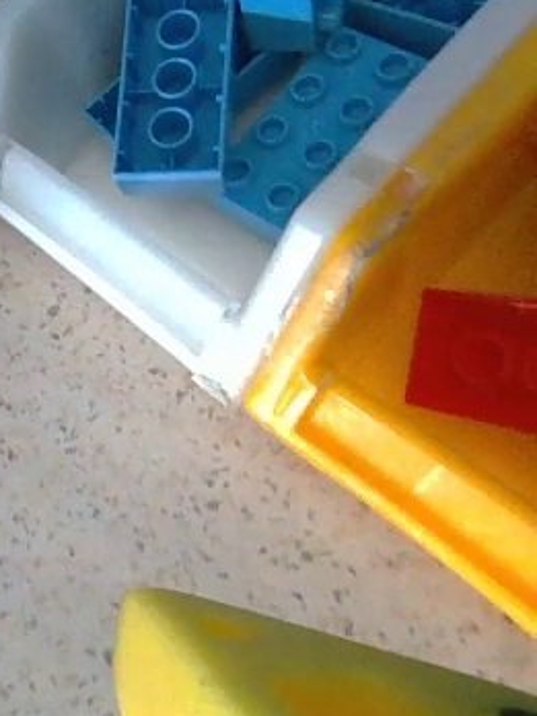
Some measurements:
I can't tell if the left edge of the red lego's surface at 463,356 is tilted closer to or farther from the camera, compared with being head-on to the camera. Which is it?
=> Farther from the camera.
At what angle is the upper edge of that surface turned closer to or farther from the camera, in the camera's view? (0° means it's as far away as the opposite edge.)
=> 3° closer to the camera.
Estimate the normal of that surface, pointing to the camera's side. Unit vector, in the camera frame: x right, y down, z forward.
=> [-0.58, 0.05, -0.82]
